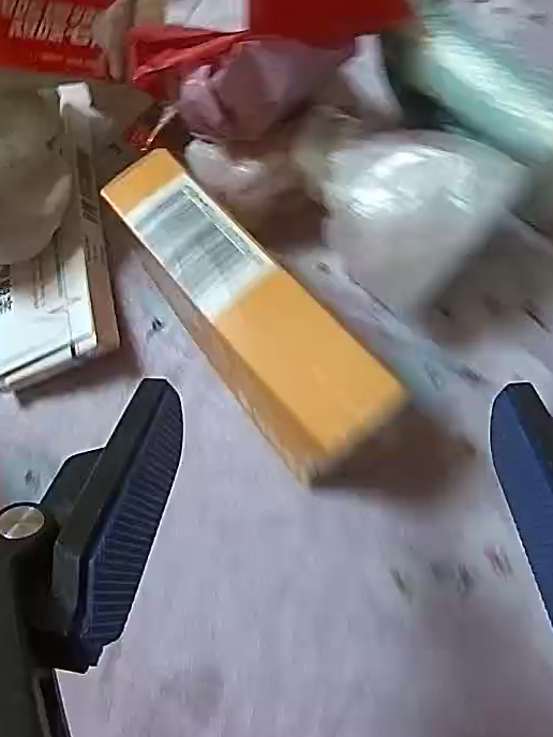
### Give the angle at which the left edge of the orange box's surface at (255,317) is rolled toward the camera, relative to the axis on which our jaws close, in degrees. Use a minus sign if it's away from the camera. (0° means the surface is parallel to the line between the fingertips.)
-9

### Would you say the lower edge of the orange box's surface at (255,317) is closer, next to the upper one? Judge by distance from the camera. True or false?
true

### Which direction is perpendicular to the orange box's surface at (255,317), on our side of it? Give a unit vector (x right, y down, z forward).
[-0.23, -0.22, -0.95]

